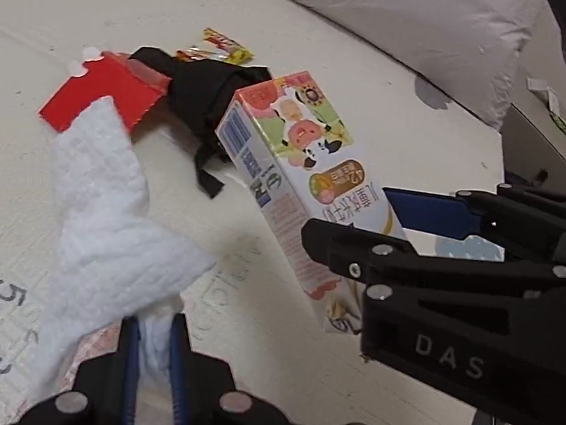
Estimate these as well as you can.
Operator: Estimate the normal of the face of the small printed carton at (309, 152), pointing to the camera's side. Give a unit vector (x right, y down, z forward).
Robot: x=0.44, y=-0.27, z=-0.85
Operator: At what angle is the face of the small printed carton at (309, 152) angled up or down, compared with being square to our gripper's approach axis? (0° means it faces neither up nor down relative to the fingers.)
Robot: 29° up
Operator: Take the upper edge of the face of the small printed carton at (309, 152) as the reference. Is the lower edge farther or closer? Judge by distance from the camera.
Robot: closer
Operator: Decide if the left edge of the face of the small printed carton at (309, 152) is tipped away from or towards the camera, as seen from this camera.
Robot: towards
